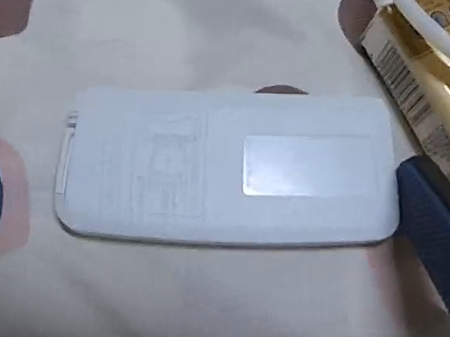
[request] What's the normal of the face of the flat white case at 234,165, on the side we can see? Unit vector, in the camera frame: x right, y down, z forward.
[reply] (0.09, -0.29, -0.95)
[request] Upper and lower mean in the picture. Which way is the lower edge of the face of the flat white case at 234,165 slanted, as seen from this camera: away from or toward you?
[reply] Toward
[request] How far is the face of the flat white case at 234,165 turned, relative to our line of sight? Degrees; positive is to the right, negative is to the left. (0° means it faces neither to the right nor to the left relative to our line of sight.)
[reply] 7
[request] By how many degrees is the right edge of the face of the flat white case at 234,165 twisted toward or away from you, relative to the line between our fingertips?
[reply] Away by 1°
